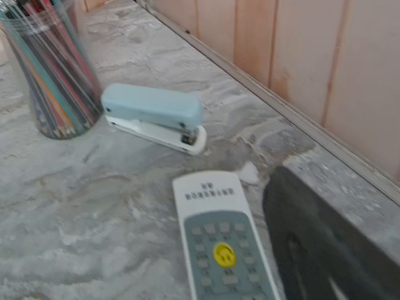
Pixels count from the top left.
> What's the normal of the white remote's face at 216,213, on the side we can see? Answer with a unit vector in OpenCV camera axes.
[-0.03, -0.57, -0.82]
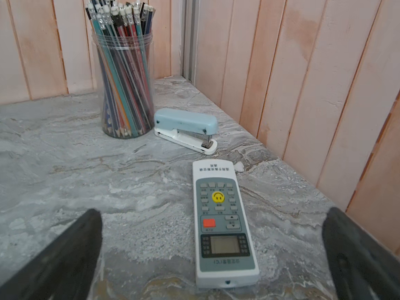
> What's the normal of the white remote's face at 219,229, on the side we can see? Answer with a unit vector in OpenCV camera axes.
[0.06, -0.77, -0.64]
